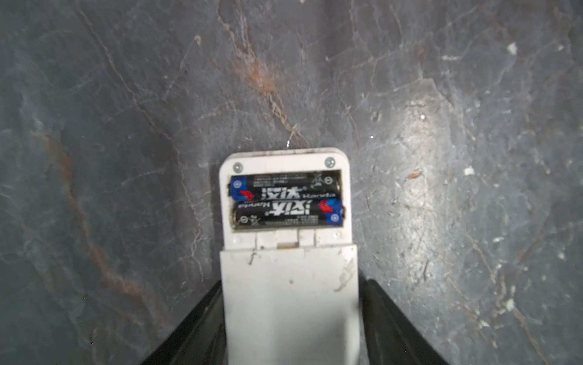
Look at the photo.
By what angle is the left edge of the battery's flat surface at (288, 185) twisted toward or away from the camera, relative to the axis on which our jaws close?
1 deg away

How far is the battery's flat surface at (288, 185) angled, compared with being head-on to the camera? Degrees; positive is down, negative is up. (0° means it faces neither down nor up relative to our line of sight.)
3

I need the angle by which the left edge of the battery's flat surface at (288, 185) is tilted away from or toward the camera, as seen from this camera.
2 deg away

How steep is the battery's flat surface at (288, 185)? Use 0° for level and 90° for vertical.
4 deg

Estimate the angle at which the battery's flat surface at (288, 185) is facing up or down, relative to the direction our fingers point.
26 deg up

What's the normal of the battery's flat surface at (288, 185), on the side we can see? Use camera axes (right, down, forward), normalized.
(-0.02, 0.03, -1.00)

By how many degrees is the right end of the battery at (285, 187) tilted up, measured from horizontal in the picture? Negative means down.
3

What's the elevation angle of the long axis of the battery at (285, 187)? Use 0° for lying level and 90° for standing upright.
0 deg

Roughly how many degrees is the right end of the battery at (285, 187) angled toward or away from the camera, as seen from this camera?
3 deg toward

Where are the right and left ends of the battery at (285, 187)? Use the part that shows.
(340, 184) and (229, 189)

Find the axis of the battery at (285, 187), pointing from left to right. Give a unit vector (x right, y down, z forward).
(1.00, -0.04, -0.02)

